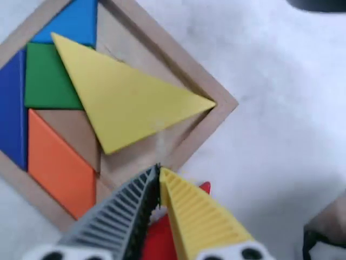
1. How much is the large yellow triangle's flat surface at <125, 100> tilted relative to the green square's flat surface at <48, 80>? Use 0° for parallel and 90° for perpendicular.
0 degrees
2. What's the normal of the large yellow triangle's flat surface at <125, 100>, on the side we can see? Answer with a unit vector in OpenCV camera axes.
x=0.10, y=-0.06, z=-0.99
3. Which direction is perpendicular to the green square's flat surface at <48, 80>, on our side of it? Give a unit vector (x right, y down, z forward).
x=0.10, y=-0.05, z=-0.99
